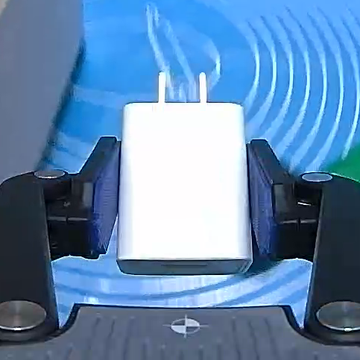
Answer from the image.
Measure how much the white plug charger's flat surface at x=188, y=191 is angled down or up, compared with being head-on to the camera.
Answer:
20 deg up
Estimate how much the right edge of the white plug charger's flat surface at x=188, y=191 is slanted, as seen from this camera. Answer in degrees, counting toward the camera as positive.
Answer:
1
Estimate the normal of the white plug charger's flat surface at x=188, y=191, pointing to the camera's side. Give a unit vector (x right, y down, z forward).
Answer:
[-0.03, -0.36, -0.93]
